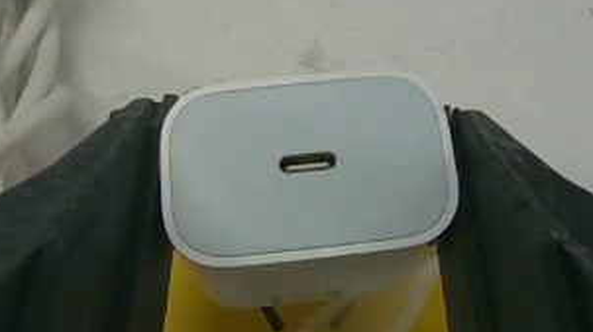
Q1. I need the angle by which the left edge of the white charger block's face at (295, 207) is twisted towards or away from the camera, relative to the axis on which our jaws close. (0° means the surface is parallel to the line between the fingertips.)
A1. 1 degree towards

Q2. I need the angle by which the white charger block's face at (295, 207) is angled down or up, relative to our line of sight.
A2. 10 degrees up

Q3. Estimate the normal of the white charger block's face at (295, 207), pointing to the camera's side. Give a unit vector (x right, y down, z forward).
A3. x=-0.01, y=-0.22, z=-0.97

